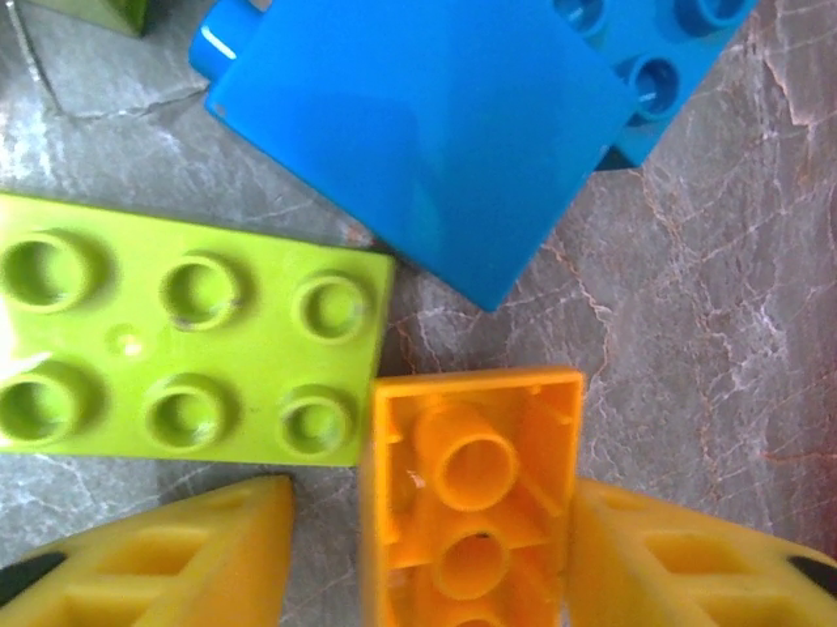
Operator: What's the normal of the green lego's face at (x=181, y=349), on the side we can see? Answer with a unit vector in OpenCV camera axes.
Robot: (0.27, 0.20, -0.94)
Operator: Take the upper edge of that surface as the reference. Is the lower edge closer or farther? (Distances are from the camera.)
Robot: farther
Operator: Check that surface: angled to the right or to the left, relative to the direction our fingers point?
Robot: right
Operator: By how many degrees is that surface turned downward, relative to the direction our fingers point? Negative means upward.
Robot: -14
